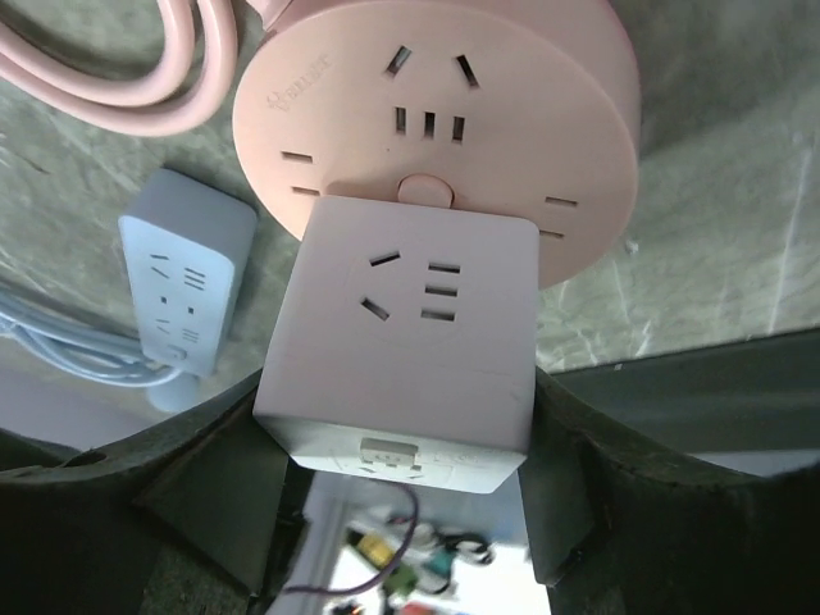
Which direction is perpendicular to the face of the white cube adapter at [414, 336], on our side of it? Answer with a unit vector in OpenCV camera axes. (-0.01, -0.42, -0.91)
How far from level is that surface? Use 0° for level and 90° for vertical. 85°
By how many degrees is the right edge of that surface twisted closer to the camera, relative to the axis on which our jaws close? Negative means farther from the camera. -1
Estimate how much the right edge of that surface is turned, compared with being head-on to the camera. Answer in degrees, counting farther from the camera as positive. 0
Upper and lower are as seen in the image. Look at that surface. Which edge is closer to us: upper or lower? lower
